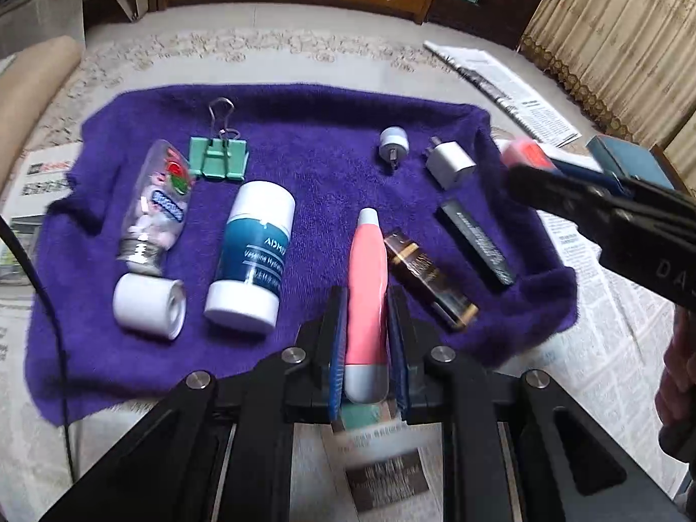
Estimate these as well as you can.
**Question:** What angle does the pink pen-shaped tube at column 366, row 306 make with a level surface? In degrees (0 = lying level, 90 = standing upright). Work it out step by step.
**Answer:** Ends: upper column 369, row 208; lower column 364, row 403
Axis, lower to upper (right, down, forward): [0.06, -0.88, 0.47]
Up: [0.21, -0.46, -0.86]
Result: 1°.

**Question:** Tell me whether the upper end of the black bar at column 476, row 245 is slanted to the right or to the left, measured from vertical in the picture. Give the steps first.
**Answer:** Ends: upper column 444, row 202; lower column 507, row 288
Result: To the left.

